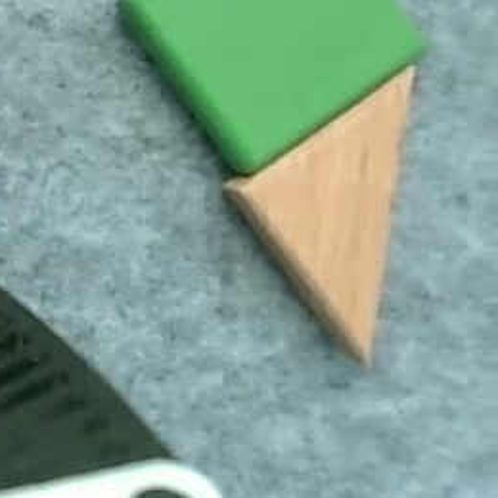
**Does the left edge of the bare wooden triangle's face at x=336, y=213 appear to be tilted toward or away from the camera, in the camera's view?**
toward the camera

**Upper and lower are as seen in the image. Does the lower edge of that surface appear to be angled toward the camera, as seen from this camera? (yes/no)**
no

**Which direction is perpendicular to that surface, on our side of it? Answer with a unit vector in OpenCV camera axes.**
x=0.39, y=0.17, z=-0.90

